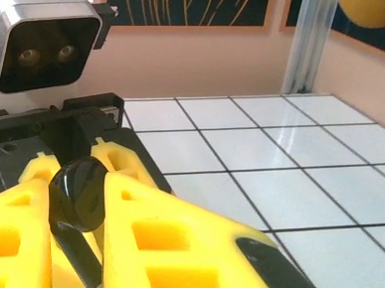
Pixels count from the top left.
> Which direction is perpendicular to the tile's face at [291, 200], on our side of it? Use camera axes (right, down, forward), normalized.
x=0.16, y=-0.84, z=-0.53
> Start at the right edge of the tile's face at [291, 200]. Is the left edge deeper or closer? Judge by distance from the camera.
Closer.
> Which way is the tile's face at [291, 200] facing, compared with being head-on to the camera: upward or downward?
Upward.
